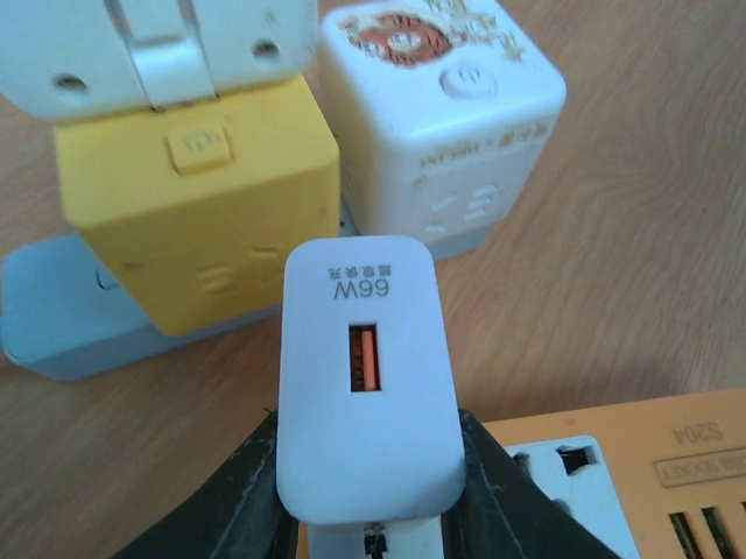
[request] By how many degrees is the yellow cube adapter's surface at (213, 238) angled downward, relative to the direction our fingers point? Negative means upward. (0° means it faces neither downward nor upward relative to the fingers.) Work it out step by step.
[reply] Normal (right, down, forward): (0.38, 0.82, -0.42)
Fingers: (0.01, -0.44, 0.90)
Result: 37
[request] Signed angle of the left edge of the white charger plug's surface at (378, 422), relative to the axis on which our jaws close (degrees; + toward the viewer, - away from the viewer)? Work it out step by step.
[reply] Normal (right, down, forward): (0.03, -0.50, -0.86)
Line between the fingertips: (1.00, 0.01, -0.01)
Result: 2
